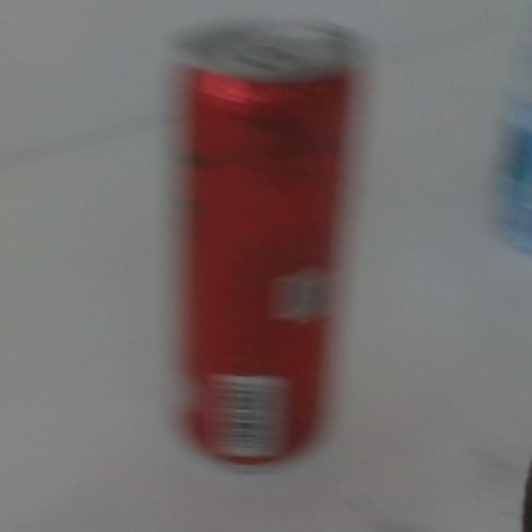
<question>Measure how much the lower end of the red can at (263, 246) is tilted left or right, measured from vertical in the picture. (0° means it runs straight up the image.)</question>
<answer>3° left.</answer>
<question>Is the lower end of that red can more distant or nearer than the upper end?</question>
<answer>More distant.</answer>
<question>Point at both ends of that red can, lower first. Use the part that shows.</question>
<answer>(253, 464) and (274, 22)</answer>
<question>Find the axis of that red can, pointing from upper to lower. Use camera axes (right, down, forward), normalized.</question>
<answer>[-0.04, 0.85, 0.53]</answer>
